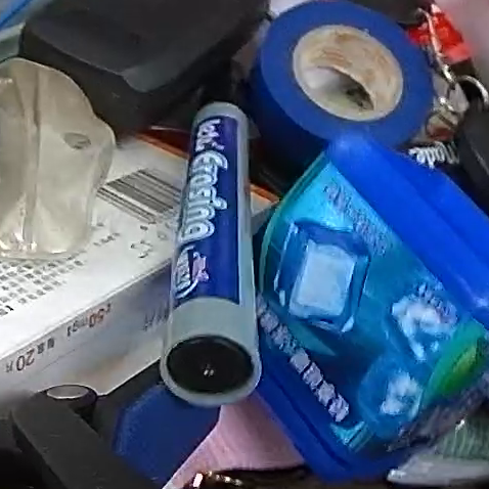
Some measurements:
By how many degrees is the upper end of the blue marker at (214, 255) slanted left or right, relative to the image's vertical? 2° right
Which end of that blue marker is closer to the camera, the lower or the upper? Lower
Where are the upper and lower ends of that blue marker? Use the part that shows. (223, 102) and (212, 408)
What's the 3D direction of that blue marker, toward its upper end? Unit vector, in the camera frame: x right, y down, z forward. x=-0.01, y=-0.54, z=0.84
